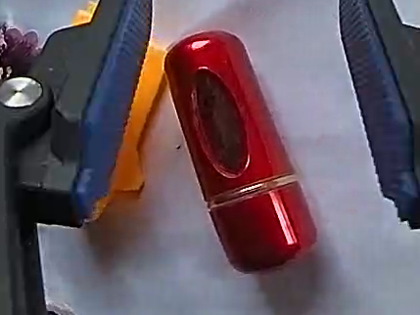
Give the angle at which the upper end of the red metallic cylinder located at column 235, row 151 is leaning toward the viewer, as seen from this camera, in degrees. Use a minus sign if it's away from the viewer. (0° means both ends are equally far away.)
-7
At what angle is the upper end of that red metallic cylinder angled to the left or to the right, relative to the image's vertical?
21 degrees to the left.
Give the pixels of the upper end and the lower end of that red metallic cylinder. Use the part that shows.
column 193, row 34 and column 280, row 265
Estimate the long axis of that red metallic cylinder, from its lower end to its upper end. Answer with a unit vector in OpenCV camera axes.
[-0.31, -0.94, 0.13]
